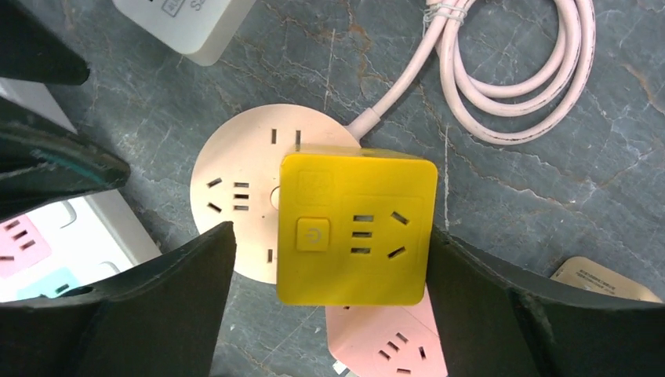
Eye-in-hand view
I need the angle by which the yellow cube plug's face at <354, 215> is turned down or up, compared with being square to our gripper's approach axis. 41° up
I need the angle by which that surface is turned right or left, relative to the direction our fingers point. 7° right
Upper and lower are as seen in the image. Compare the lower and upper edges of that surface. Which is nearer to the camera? Upper
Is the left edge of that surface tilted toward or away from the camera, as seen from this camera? Toward
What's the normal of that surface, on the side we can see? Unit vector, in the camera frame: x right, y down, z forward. x=0.09, y=0.16, z=-0.98
